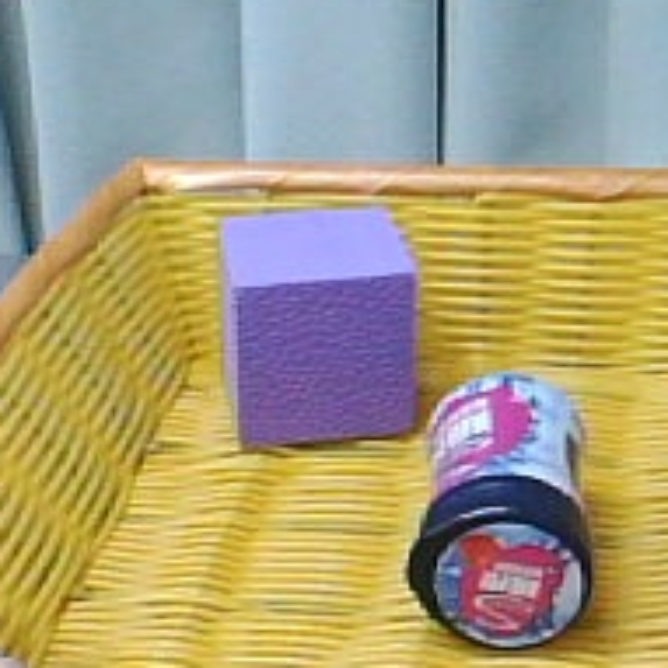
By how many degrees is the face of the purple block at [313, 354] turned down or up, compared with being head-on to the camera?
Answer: 30 deg down.
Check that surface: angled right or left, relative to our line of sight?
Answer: Right.
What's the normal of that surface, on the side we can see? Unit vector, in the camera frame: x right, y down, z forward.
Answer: (0.17, 0.49, -0.86)
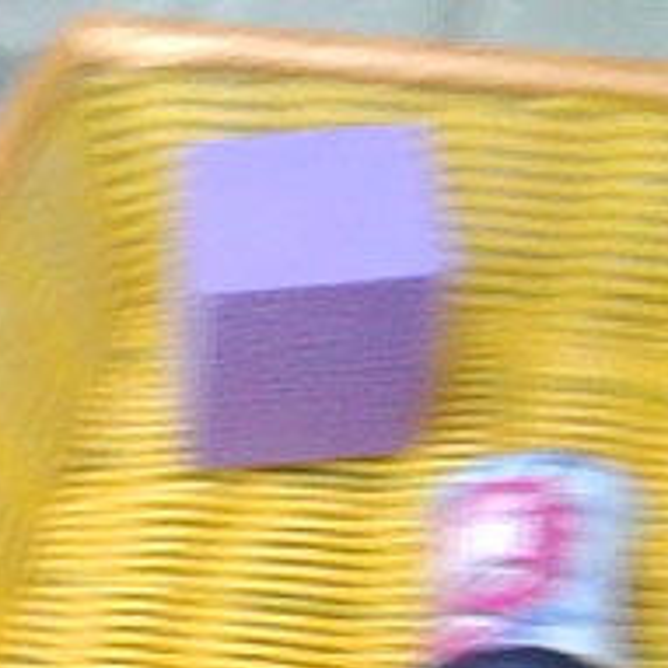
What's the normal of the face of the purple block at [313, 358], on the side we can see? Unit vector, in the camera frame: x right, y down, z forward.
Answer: (0.18, 0.69, -0.71)
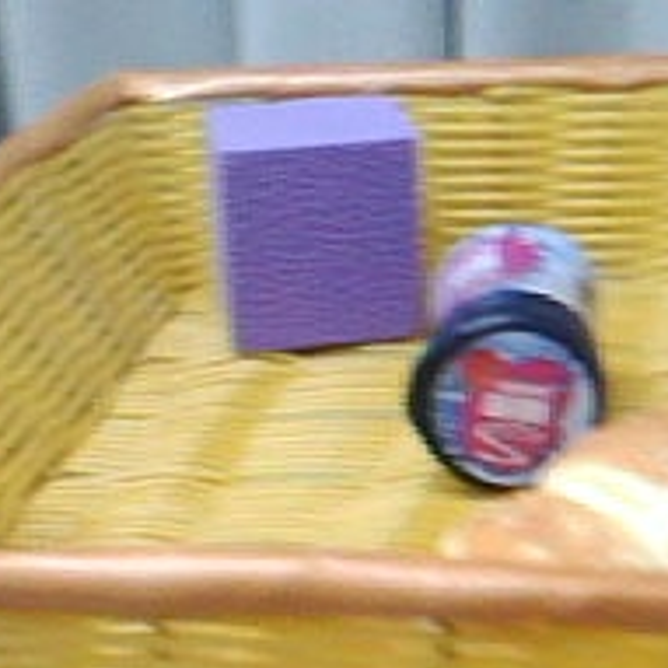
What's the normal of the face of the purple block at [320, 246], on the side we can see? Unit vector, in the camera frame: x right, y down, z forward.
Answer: (0.17, 0.36, -0.92)
